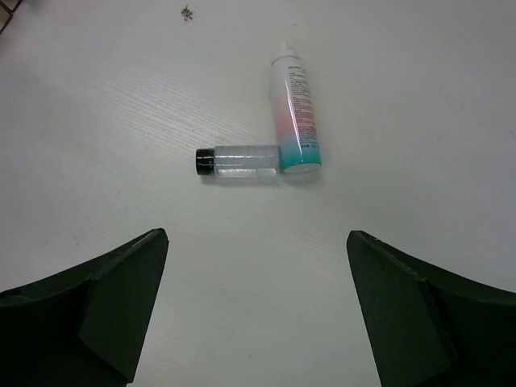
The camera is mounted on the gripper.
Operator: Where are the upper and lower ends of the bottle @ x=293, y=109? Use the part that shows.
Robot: x=284, y=42 and x=301, y=172
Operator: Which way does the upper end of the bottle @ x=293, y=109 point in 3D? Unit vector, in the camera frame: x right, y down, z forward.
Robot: (-0.10, -0.98, 0.19)
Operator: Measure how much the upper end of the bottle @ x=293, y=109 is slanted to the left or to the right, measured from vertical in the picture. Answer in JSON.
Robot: {"direction": "left", "degrees": 8}
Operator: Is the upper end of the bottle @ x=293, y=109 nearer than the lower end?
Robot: No.
